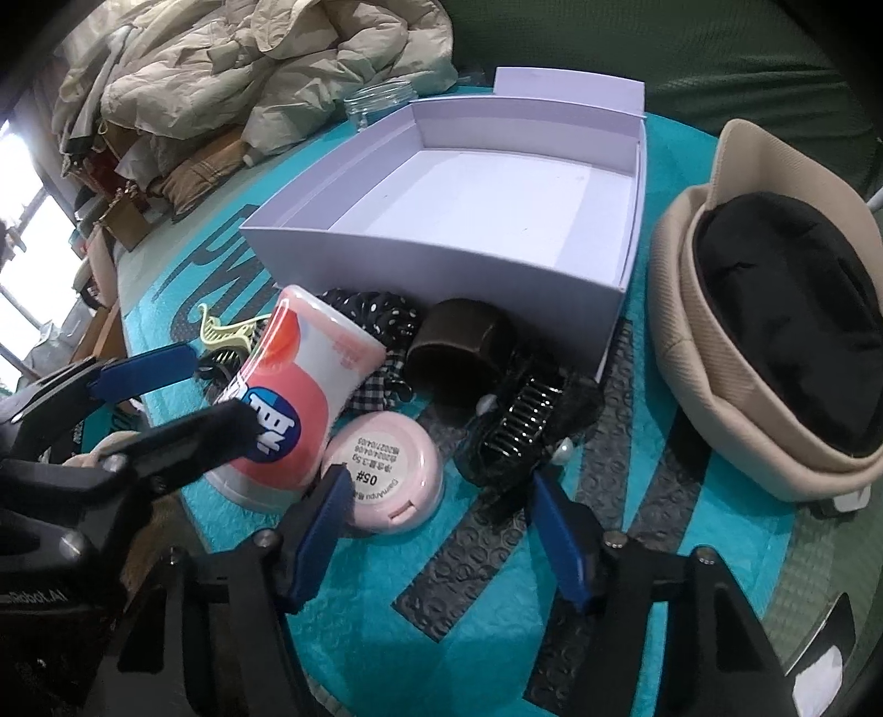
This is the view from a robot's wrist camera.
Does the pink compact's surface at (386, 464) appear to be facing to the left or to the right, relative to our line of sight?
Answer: left
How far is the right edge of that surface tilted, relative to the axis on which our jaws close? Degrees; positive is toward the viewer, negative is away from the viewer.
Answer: 7
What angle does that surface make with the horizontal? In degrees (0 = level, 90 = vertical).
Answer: 6 degrees
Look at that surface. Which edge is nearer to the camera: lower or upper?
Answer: lower
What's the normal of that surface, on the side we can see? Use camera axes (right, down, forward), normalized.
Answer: x=-0.11, y=-0.58, z=-0.80
